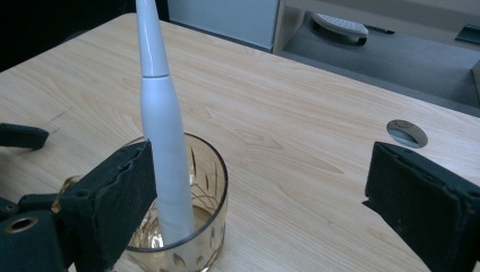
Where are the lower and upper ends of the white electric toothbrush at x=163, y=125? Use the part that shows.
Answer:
x=182, y=241 and x=144, y=0
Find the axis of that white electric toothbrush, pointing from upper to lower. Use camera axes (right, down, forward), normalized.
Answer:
[0.06, 0.95, 0.31]
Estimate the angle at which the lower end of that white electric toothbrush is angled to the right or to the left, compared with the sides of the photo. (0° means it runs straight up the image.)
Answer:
to the right by 9 degrees
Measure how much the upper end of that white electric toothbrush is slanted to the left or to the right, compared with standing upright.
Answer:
to the right by 8 degrees
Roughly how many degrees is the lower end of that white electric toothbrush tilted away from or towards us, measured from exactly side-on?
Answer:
away from us by 17 degrees
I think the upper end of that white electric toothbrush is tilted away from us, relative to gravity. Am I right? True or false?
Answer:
true
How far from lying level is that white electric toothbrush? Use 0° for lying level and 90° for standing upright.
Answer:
58 degrees
